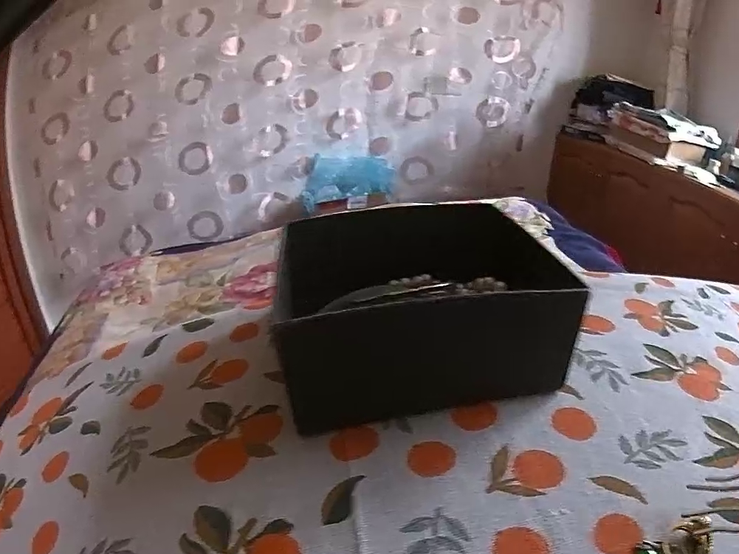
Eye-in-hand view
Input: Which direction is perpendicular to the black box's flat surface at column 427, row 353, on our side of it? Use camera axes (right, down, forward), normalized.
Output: x=0.15, y=0.42, z=-0.90
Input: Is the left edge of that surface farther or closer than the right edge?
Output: Closer.
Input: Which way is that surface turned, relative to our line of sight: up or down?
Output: Down.
